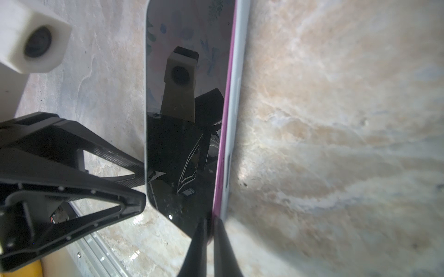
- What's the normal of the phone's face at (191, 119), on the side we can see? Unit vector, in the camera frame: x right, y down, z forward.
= x=-0.38, y=0.13, z=-0.92
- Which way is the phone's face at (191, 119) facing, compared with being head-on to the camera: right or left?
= Left
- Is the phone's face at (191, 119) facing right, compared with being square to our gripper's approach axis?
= No
